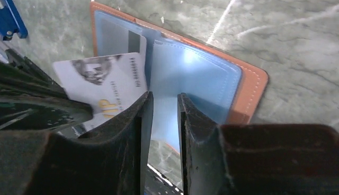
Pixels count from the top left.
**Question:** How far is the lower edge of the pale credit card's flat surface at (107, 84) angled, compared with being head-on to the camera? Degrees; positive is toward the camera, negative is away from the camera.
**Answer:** -41

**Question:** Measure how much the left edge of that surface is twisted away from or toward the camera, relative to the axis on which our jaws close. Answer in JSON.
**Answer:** {"direction": "toward", "degrees": 8}

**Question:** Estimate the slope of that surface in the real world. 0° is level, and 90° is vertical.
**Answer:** 48°

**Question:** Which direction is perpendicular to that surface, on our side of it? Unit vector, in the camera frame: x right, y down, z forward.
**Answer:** x=0.13, y=0.69, z=-0.71

